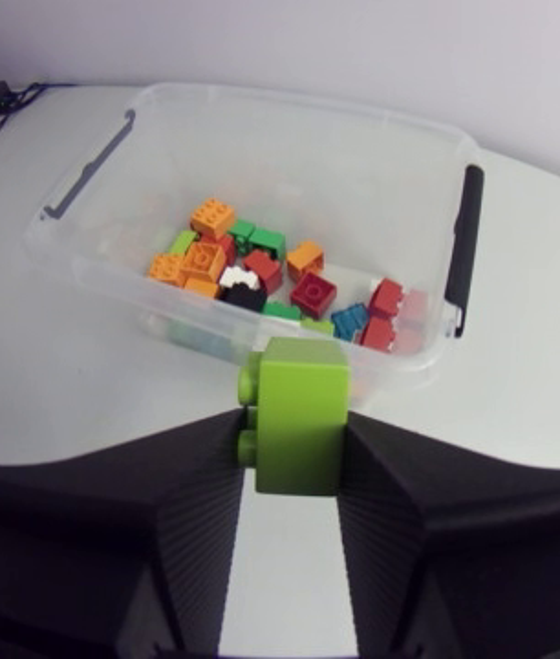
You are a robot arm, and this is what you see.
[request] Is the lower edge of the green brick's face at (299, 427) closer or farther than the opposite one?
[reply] farther
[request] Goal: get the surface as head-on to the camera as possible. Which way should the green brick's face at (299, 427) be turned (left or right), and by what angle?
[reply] 0°
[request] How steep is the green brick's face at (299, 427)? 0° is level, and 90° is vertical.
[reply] 34°
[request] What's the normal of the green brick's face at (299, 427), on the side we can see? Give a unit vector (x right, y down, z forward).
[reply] [-0.05, 0.16, -0.99]
